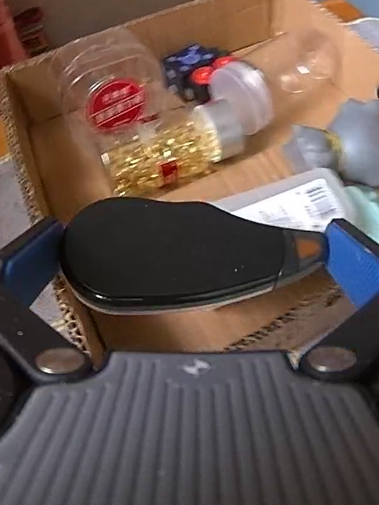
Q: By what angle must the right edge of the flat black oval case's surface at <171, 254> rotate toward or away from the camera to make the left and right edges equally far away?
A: Turn it away from the camera by 4 degrees
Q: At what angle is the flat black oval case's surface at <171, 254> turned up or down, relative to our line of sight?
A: Up by 26 degrees
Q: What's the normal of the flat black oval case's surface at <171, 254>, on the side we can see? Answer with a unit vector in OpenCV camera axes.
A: [-0.03, -0.43, -0.90]
